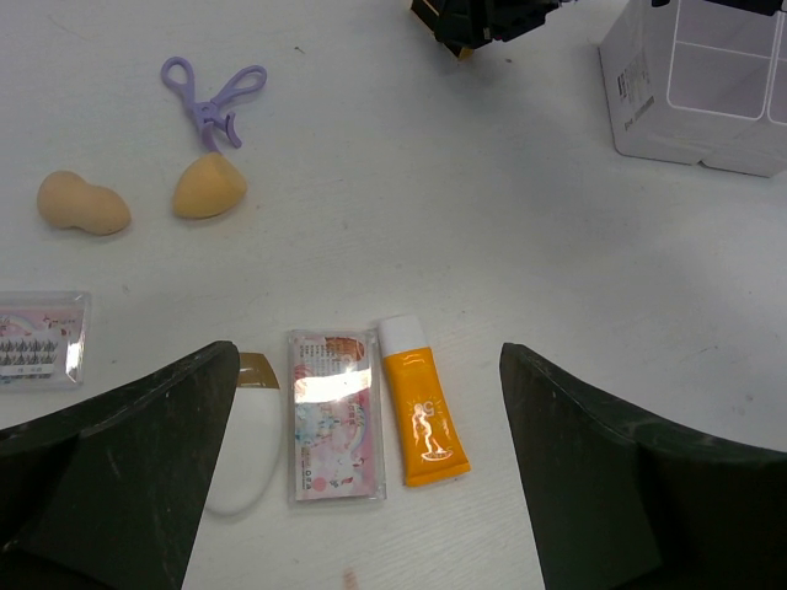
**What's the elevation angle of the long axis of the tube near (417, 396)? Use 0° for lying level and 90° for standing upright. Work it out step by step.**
Ends: lower (438, 481); upper (397, 316)
Axis, upper to lower (right, down, forward): x=0.23, y=0.94, z=-0.25
Up: x=0.20, y=-0.32, z=-0.92
Result: 2°

